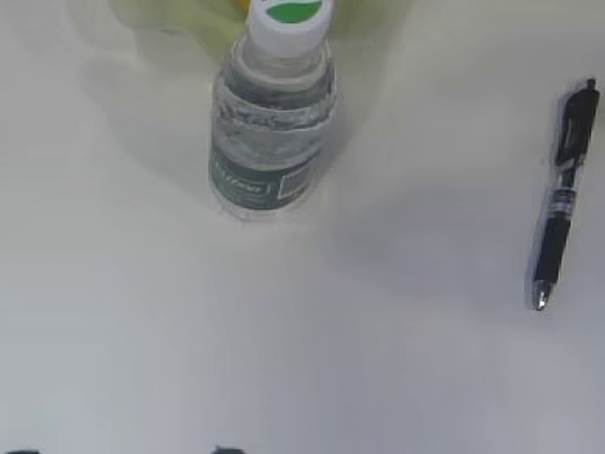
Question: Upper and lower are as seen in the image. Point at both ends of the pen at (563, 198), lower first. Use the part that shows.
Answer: (539, 310) and (588, 79)

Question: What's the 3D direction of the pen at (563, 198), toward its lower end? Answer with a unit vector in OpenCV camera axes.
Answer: [-0.24, 0.89, -0.39]

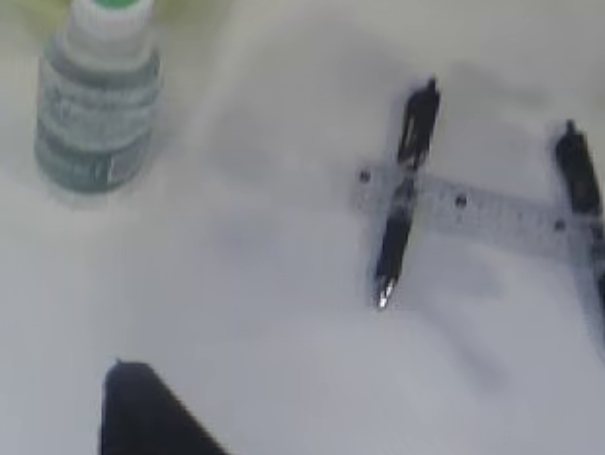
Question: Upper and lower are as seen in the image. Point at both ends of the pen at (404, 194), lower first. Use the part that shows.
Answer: (380, 309) and (428, 78)

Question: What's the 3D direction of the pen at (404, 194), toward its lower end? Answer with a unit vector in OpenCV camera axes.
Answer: [-0.21, 0.86, -0.46]

